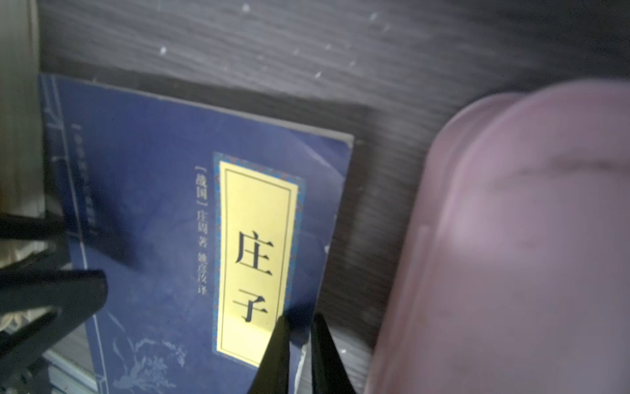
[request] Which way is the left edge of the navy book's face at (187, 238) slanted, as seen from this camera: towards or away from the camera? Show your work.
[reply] Normal (right, down, forward): x=-0.18, y=0.29, z=-0.94
Result: Away.
